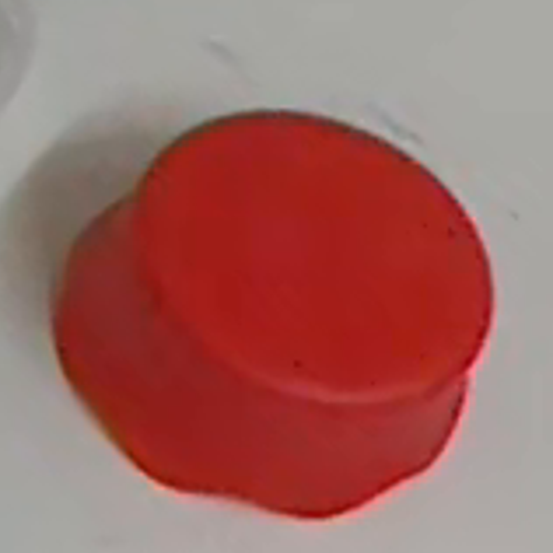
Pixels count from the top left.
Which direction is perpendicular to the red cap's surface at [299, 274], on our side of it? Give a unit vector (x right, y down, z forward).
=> [0.31, -0.56, -0.76]
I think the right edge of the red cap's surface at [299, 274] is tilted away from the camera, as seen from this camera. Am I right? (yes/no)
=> Yes.
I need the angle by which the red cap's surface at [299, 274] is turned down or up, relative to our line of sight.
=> 36° up.
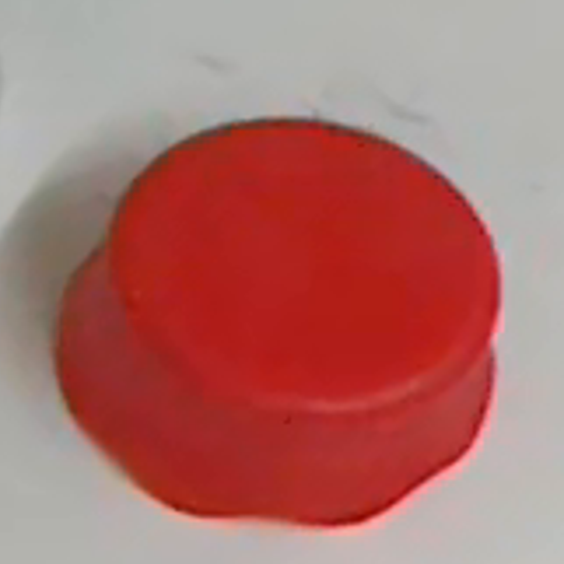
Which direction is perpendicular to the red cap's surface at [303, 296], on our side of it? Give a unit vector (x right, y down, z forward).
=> [0.14, -0.56, -0.81]
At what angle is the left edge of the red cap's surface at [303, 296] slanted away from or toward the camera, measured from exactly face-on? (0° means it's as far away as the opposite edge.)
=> 10° toward.
